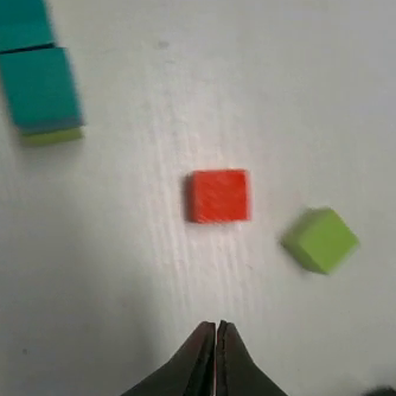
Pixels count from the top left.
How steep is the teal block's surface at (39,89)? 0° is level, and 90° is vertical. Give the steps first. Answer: Normal (right, down, forward): [0.17, -0.05, -0.98]
Up: [0.15, -0.06, -0.99]
Result: 1 degree
